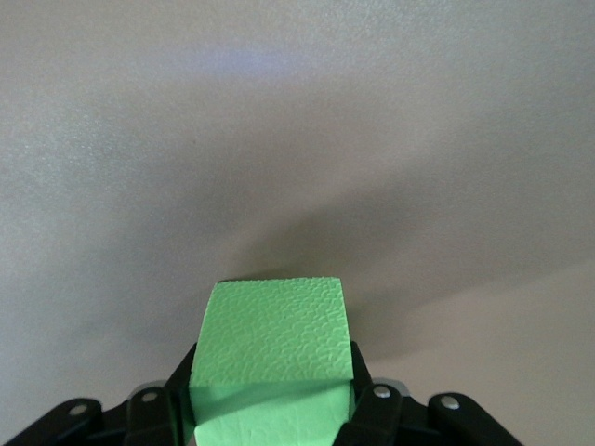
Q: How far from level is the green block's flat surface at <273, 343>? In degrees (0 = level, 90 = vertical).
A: 87 deg
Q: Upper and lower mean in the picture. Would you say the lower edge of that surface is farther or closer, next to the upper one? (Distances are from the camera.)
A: closer
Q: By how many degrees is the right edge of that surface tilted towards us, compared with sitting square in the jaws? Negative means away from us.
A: 1
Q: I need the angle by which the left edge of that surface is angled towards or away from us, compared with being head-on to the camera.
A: 6 deg away
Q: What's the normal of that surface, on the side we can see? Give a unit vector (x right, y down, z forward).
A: x=-0.03, y=-0.89, z=-0.45
